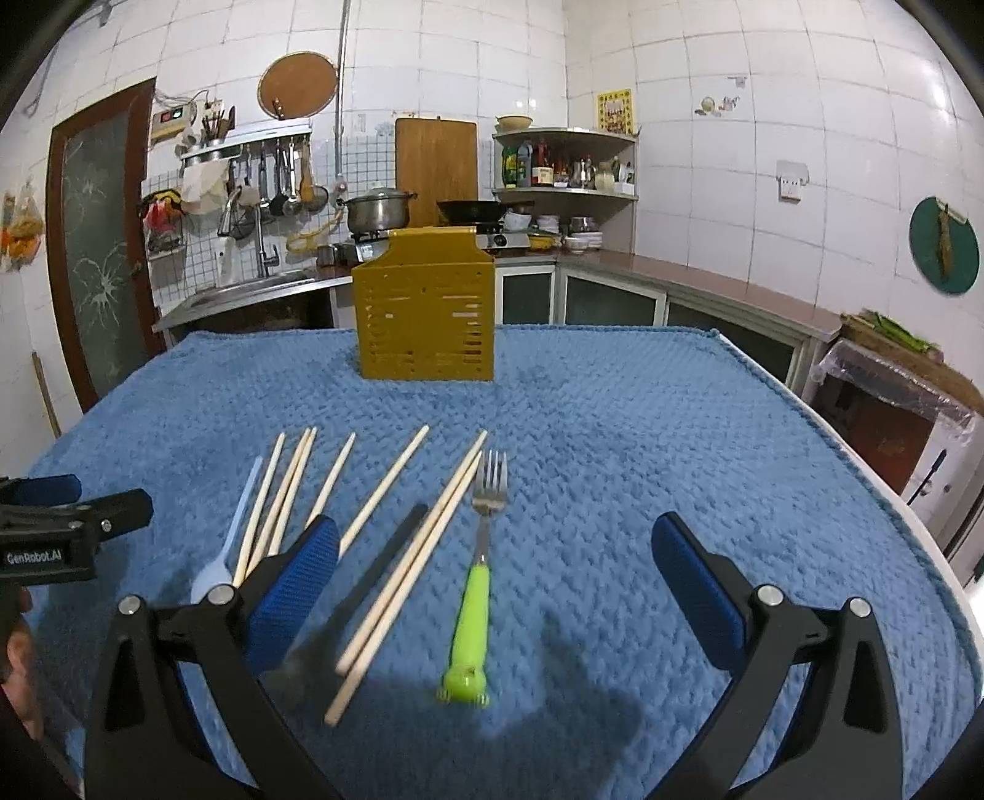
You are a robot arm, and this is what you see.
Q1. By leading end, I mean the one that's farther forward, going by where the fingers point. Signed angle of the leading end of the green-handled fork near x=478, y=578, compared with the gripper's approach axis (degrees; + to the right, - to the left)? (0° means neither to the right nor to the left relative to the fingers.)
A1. 4

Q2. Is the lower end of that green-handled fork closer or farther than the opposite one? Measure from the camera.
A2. Closer.

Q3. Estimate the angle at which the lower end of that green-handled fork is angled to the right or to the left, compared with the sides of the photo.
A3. 7° left.

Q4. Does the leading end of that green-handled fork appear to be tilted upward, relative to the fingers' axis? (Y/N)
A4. Y

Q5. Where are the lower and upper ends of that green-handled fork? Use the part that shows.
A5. x=463, y=703 and x=494, y=450

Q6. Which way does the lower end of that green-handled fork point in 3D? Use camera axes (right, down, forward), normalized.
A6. x=-0.07, y=0.40, z=-0.91

